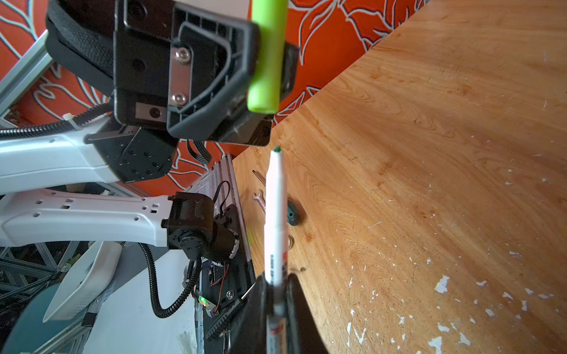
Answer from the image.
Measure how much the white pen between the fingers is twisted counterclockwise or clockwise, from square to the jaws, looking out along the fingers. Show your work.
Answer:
Ends: upper (277, 146); lower (275, 353)
Axis, lower to upper (right, down, forward): [0.01, -0.99, -0.16]
Fingers: [-0.04, -0.47, 0.88]
Result: 0°.
